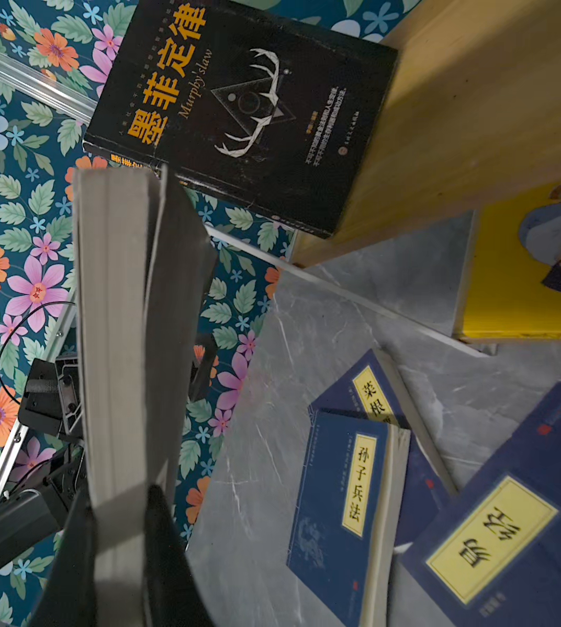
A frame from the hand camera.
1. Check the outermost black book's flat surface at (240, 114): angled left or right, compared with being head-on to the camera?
Right
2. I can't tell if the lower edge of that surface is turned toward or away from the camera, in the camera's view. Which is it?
Toward
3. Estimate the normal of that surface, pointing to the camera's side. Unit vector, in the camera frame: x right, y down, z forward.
[0.29, -0.09, -0.95]
